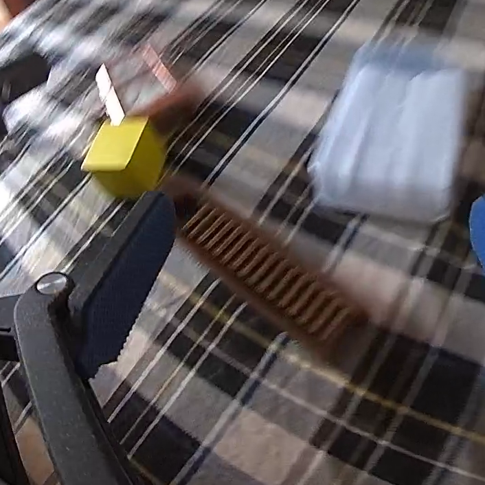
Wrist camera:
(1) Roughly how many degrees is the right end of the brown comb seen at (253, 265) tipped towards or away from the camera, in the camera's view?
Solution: 32° towards
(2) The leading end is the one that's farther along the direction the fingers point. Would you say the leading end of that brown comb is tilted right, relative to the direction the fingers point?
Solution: no
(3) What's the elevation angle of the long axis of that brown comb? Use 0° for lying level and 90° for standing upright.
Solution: 0°
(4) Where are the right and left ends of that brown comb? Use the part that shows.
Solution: (347, 341) and (166, 182)
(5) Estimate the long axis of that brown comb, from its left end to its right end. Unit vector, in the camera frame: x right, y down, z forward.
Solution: (0.63, 0.57, -0.54)
